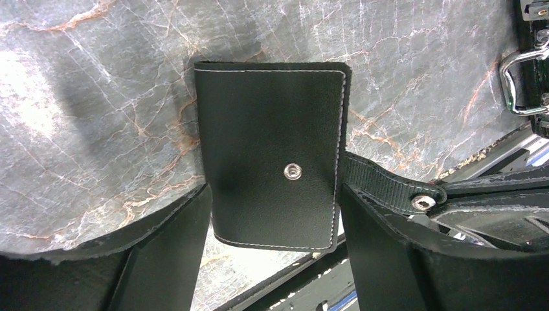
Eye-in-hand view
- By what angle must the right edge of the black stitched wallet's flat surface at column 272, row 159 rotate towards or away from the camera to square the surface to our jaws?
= turn it away from the camera by 8°
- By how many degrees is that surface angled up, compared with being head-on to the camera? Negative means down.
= -21
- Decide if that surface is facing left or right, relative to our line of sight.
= left
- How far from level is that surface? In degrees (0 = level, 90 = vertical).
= 38°
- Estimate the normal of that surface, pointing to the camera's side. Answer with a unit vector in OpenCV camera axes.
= (-0.14, 0.34, -0.93)
